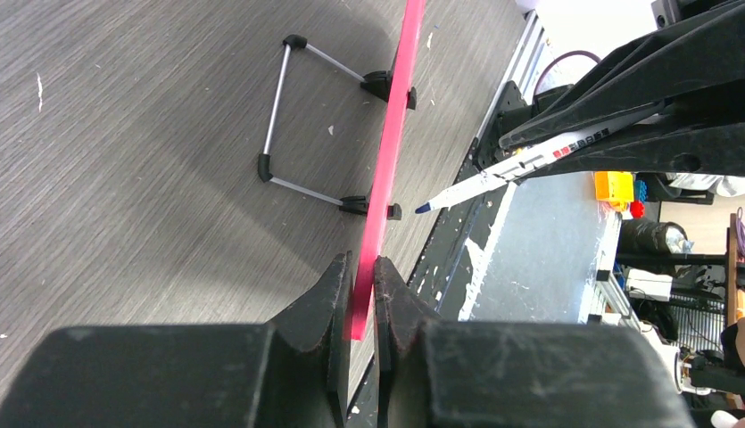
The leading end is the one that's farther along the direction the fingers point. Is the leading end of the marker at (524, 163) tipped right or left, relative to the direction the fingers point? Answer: right
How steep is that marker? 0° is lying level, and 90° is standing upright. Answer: 37°
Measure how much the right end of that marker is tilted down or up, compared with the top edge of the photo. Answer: 24° up
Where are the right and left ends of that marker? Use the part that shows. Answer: (663, 102) and (415, 212)
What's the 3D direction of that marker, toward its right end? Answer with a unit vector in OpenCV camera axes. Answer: x=0.91, y=-0.40, z=0.04
